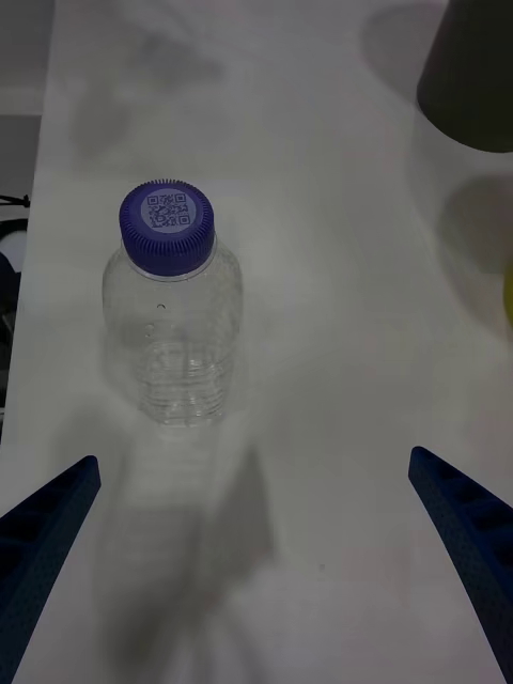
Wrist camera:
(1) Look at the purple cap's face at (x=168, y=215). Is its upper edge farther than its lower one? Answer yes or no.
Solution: Yes.
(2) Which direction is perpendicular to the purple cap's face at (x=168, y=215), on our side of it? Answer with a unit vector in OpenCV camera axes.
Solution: x=0.14, y=-0.39, z=-0.91
